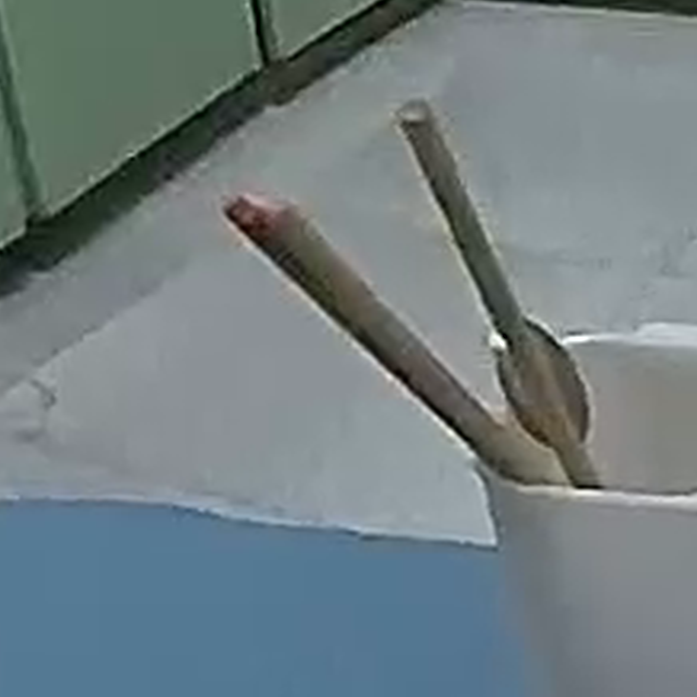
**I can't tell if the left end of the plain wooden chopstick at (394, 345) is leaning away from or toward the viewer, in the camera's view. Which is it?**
Toward the viewer

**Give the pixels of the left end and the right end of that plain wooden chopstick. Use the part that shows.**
(242, 192) and (550, 495)

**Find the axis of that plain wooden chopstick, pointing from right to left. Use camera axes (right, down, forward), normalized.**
x=-0.62, y=-0.59, z=-0.52

